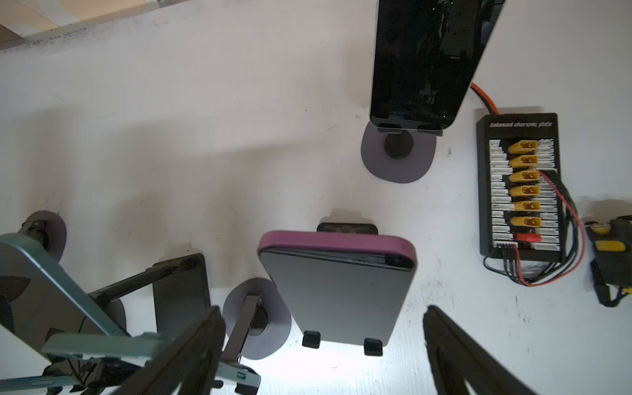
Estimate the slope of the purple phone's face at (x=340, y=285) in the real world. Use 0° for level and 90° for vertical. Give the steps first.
Normal (right, down, forward): [-0.15, 0.74, -0.66]
Up: [-0.18, -0.08, -0.98]
Result: 52 degrees
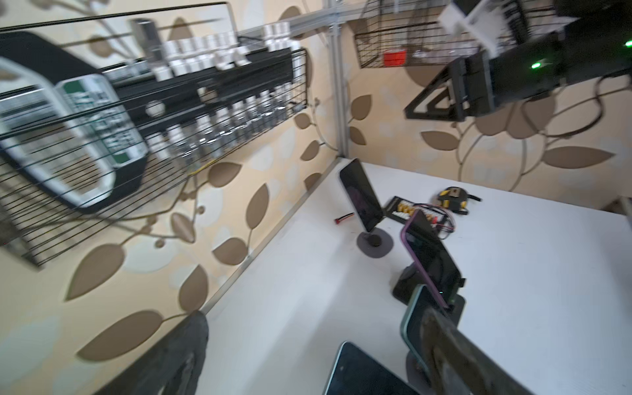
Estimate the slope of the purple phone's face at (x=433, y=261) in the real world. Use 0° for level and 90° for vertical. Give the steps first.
Normal (right, down, forward): [0.51, -0.18, -0.84]
Up: [-0.16, -0.75, -0.64]
Result: 54 degrees
